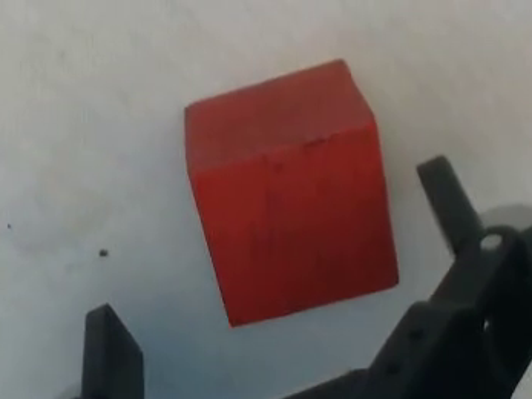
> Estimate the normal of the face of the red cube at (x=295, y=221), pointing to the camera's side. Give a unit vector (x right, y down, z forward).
(0.09, 0.41, -0.91)
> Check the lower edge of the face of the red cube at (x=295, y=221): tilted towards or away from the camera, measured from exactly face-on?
Away from the camera
